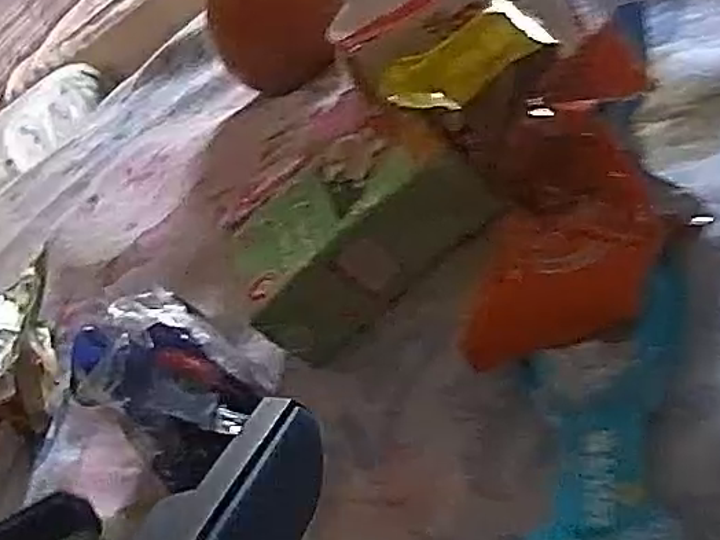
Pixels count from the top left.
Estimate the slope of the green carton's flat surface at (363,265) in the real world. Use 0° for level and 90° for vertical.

76°

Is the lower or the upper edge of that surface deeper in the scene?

The lower edge

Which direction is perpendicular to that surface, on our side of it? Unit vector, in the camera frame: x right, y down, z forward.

x=0.13, y=0.28, z=-0.95

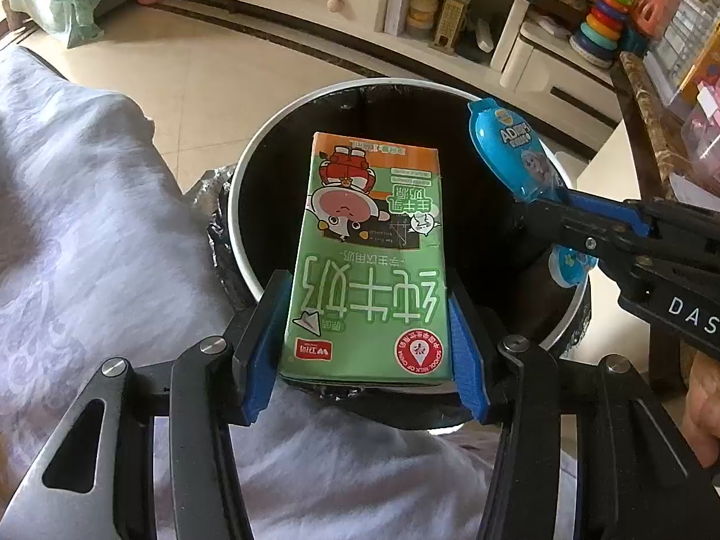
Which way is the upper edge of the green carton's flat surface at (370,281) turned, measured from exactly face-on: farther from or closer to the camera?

Farther

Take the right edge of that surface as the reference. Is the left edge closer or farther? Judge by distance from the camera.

Closer

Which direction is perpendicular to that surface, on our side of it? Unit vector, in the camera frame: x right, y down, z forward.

x=0.11, y=-0.38, z=-0.92

